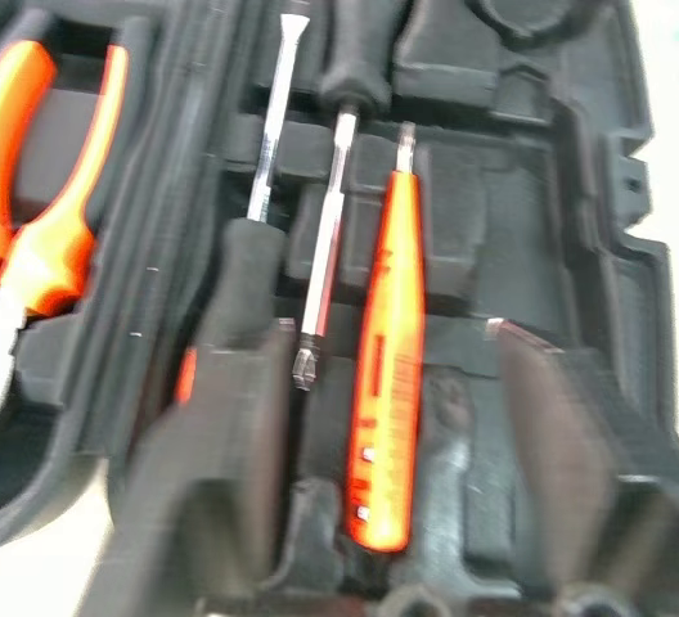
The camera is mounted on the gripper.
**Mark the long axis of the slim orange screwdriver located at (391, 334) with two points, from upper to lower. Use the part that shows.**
(407, 123) and (374, 550)

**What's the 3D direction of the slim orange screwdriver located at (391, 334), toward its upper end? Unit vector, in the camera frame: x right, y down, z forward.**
[0.11, -0.93, 0.34]

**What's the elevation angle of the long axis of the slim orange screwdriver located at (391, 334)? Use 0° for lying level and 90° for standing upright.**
1°

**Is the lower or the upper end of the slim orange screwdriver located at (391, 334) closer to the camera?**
the lower end

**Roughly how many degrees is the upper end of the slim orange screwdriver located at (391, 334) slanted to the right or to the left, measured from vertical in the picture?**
4° to the right

